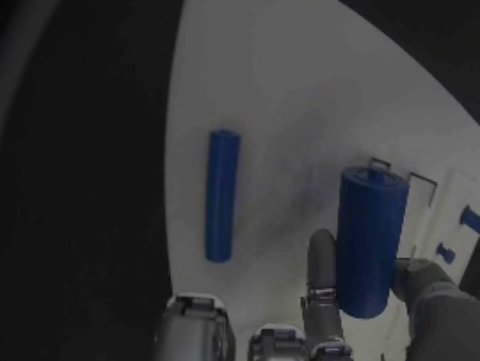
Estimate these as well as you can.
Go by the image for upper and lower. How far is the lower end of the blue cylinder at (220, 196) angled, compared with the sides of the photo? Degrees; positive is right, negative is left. -3
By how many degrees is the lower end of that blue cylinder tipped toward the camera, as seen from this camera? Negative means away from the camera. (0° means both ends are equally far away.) -18
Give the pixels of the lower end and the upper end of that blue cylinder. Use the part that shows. (219, 262) and (225, 130)
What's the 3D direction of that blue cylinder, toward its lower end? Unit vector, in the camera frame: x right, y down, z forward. [-0.09, 0.96, 0.25]
